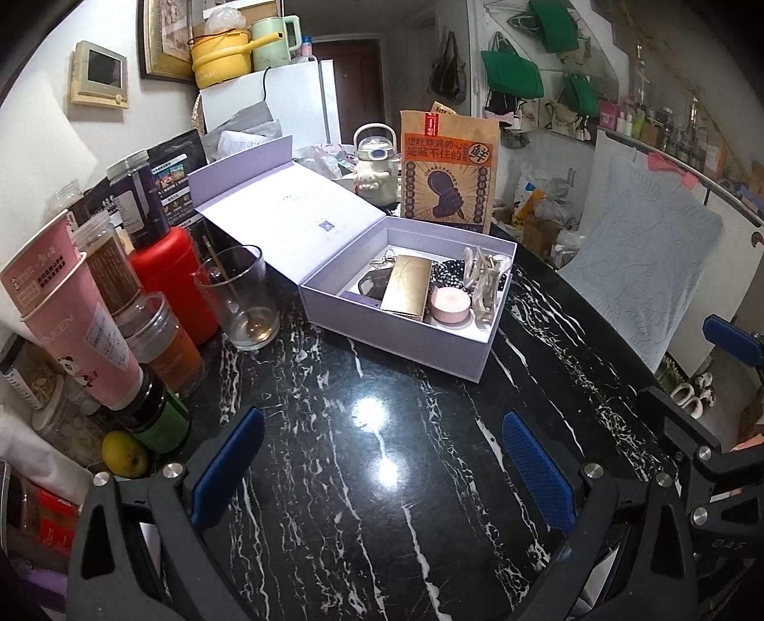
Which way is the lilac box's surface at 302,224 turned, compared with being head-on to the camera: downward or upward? upward
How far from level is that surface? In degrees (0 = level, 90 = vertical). 27°
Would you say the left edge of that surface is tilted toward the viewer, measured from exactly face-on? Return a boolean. true
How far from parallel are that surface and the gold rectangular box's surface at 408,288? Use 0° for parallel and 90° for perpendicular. 19°
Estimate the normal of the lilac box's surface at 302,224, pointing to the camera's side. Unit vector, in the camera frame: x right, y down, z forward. x=0.33, y=-0.55, z=-0.77
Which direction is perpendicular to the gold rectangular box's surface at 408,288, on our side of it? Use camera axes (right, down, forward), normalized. x=0.02, y=-0.68, z=-0.74
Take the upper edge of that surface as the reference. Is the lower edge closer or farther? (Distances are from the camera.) closer
